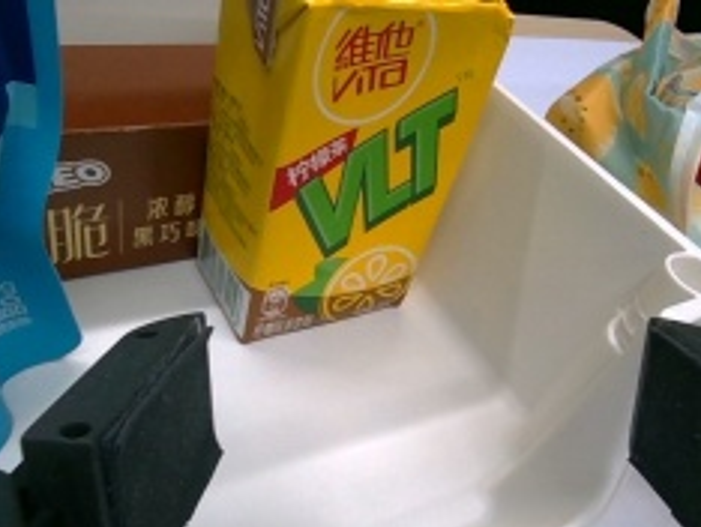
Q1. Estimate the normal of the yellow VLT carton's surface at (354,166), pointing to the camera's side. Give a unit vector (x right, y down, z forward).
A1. x=0.48, y=0.62, z=-0.61

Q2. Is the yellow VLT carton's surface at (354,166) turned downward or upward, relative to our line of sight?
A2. down

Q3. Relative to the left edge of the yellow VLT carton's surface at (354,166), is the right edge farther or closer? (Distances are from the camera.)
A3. farther

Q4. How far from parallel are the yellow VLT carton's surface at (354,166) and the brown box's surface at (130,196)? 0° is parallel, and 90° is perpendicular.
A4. 1 degree

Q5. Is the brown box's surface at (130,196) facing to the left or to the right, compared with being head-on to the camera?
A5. right

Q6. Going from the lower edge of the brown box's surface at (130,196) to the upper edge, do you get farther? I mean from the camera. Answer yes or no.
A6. no

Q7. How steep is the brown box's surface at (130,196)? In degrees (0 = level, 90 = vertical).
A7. 89 degrees

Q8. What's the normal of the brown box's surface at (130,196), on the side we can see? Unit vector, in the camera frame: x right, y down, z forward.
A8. x=0.49, y=0.63, z=-0.60

